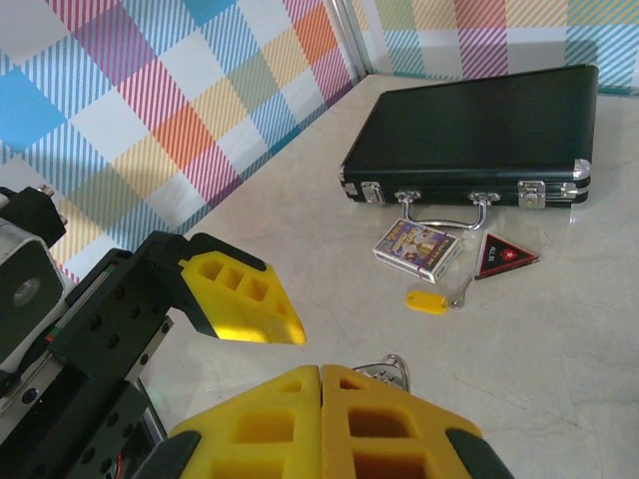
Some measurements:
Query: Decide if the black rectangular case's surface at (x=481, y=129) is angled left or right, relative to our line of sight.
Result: left
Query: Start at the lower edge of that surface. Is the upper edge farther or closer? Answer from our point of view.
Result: farther
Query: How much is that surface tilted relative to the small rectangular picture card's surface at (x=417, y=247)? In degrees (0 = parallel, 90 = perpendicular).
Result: 0°
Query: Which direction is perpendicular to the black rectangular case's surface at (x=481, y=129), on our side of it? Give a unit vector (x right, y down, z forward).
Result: (-0.38, -0.63, -0.67)
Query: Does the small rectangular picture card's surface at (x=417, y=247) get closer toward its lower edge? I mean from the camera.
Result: yes
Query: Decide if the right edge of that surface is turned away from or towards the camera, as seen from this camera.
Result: towards
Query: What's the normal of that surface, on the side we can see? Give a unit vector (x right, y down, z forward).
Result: (-0.39, -0.64, -0.67)
